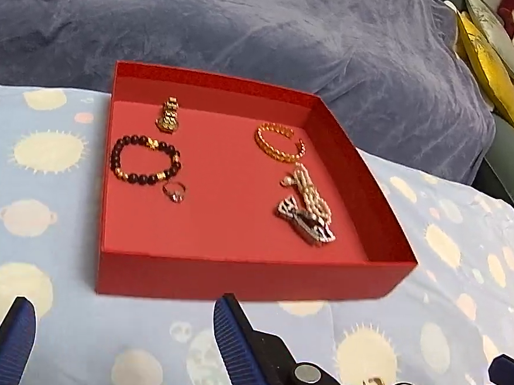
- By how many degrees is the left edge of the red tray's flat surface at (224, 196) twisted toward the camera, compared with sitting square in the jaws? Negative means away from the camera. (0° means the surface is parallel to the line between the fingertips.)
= 5
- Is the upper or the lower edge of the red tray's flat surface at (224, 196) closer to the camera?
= The lower edge
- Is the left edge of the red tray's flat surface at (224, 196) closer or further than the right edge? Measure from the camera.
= Closer
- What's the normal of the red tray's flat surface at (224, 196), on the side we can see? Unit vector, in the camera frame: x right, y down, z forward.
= [0.35, -0.69, -0.63]
